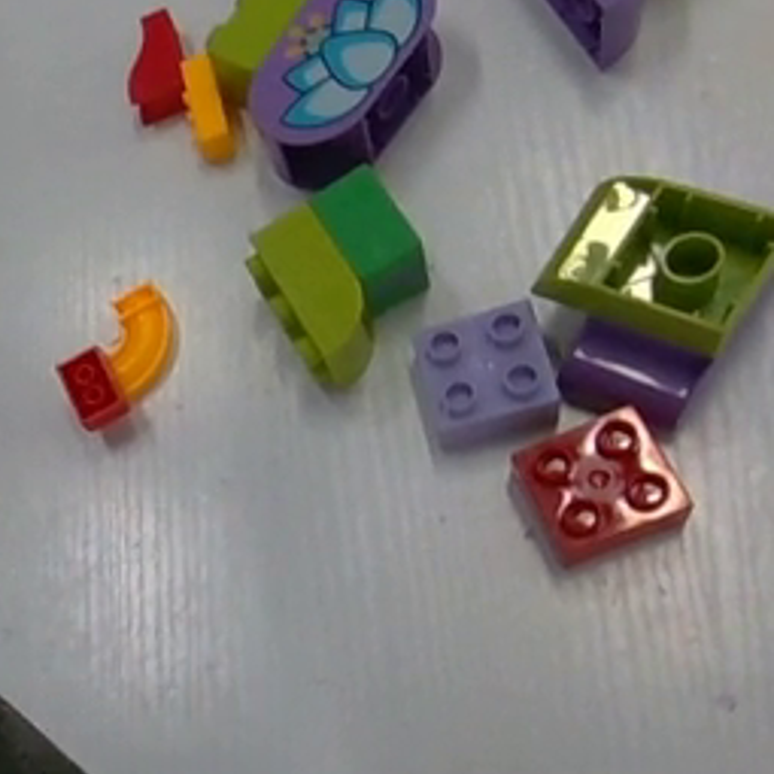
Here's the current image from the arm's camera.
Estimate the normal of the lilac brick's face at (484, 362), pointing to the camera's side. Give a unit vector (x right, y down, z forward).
x=-0.12, y=-0.29, z=-0.95
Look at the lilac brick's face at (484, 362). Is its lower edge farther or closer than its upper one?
Closer
